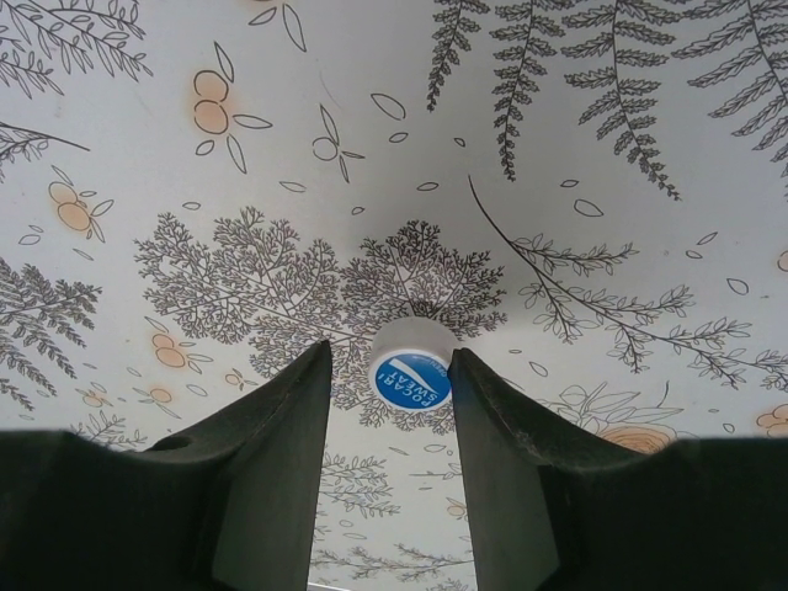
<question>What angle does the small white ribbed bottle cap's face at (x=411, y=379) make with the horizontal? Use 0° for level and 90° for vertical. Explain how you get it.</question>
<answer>Normal (right, down, forward): x=-0.06, y=0.49, z=-0.87
Up: x=-0.12, y=0.56, z=-0.82
Result: 6 degrees</answer>
